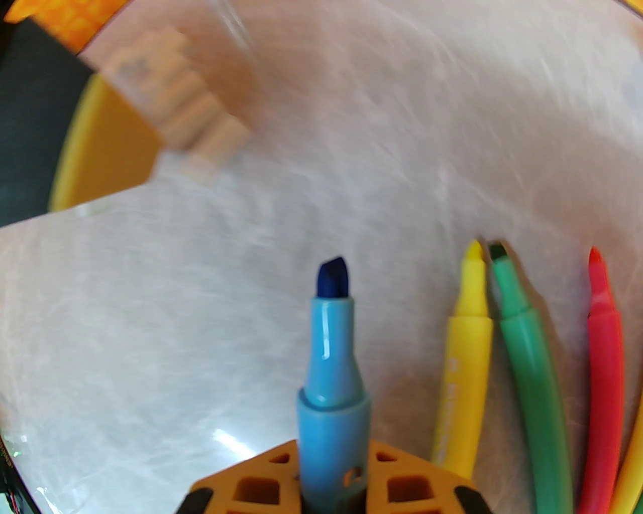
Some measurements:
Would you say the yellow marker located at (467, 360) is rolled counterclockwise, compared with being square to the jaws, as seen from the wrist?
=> Nope.
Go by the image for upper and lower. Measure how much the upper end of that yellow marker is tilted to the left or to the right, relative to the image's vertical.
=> To the right by 6°.
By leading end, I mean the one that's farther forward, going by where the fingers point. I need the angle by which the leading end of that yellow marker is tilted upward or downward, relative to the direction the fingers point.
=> Upward by 49°.
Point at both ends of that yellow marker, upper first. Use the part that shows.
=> (473, 240) and (448, 476)
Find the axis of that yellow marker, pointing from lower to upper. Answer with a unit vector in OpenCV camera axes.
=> [0.13, -0.95, 0.29]
